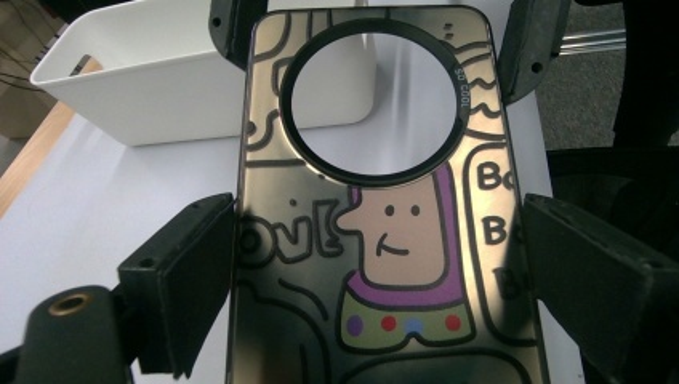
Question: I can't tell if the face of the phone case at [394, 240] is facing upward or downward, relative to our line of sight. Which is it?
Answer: upward

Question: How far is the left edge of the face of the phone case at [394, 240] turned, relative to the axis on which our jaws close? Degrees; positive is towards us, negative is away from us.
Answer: -2

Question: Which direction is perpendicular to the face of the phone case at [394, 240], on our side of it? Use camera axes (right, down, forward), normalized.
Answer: [-0.04, -0.30, -0.95]

